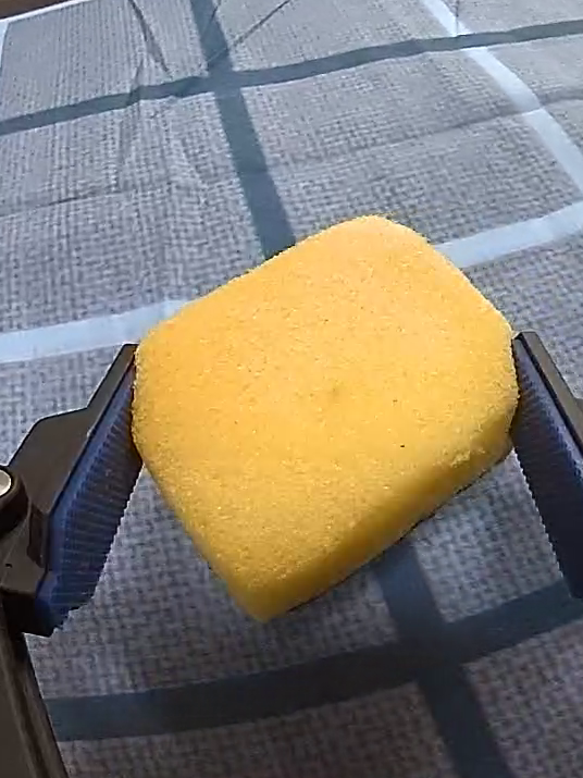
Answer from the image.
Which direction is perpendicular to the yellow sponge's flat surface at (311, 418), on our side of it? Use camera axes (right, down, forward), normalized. [-0.03, -0.40, -0.92]
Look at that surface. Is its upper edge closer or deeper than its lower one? deeper
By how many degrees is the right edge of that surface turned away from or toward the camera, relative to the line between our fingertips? 0 degrees
